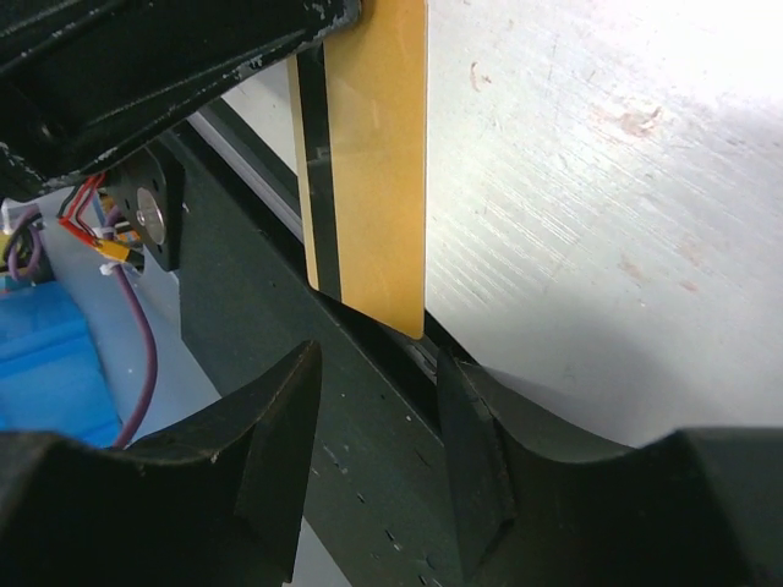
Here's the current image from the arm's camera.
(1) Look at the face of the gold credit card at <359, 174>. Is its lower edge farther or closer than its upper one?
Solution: Farther
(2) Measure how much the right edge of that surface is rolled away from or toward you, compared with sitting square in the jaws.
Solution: Toward by 45 degrees
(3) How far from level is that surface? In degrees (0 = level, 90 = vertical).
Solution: 1 degree
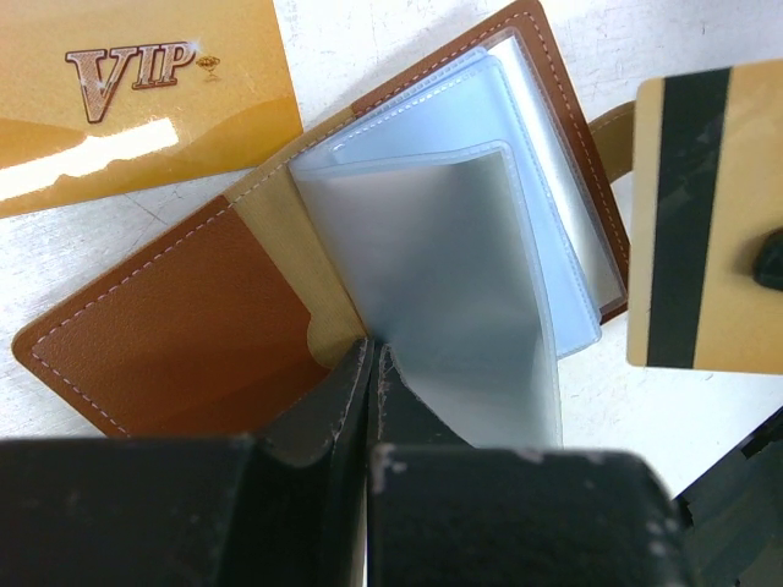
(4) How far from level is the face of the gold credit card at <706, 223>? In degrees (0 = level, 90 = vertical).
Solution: 51 degrees
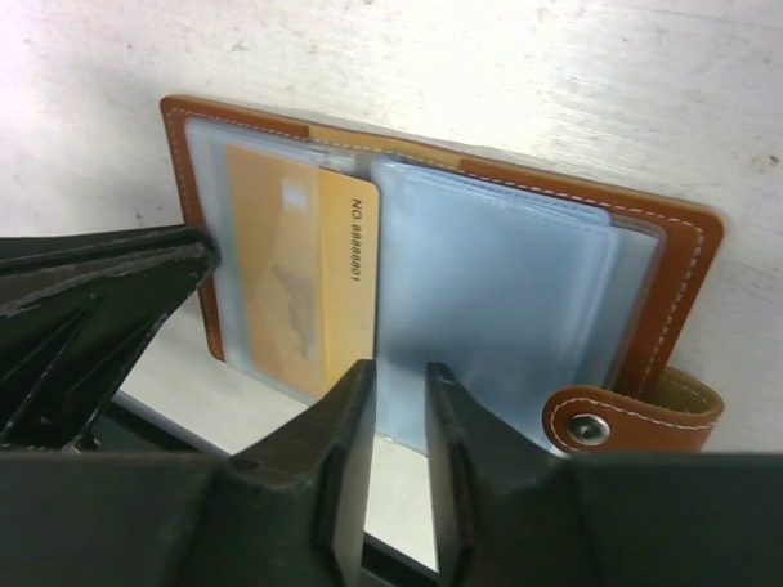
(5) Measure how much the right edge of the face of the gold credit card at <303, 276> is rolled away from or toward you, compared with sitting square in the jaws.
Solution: Toward by 28 degrees
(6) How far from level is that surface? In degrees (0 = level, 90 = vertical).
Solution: 2 degrees
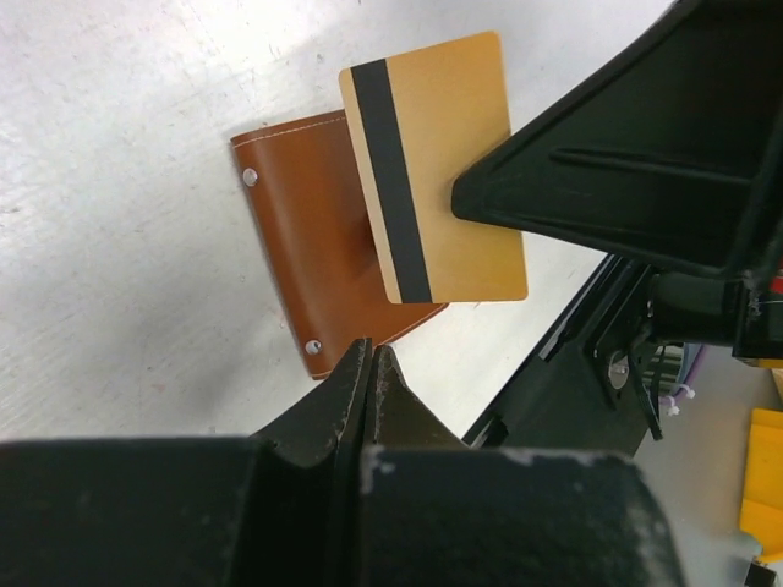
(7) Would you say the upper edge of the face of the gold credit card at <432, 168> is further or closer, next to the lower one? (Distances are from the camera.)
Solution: Closer
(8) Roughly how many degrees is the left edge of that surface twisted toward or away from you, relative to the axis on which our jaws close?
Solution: Away by 19 degrees
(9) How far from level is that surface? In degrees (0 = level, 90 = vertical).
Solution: 61 degrees
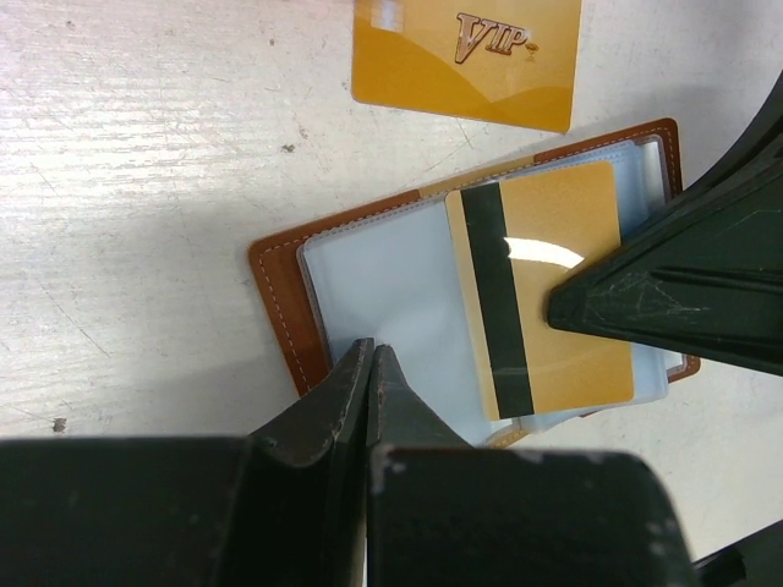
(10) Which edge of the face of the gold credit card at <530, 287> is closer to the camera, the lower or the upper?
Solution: Upper
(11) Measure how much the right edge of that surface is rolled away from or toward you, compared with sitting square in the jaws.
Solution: Toward by 3 degrees
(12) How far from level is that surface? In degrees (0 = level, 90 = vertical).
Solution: 27 degrees
